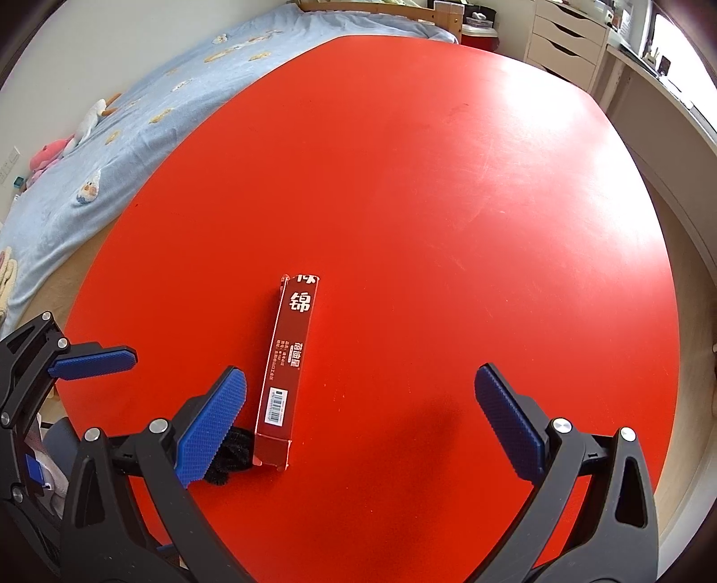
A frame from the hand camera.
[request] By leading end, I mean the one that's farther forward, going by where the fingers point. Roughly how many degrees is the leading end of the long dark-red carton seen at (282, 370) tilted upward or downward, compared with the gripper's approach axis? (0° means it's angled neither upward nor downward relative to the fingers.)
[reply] 51° up
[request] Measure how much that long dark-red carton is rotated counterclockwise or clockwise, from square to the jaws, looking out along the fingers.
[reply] 9° CW
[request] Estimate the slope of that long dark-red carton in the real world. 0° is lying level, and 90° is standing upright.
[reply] 0°
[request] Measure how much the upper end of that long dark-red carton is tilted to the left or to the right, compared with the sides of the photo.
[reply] 10° right
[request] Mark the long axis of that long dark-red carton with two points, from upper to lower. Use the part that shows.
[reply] (303, 272) and (267, 467)
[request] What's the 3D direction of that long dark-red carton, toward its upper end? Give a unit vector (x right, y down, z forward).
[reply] (0.12, -0.91, 0.40)
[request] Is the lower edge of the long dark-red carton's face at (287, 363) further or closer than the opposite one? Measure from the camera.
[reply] Closer
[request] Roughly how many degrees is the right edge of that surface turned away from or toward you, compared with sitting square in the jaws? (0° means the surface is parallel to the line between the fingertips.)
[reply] 4° toward
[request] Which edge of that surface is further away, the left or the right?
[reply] Left
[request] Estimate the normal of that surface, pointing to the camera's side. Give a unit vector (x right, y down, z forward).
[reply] (-0.07, -0.41, -0.91)
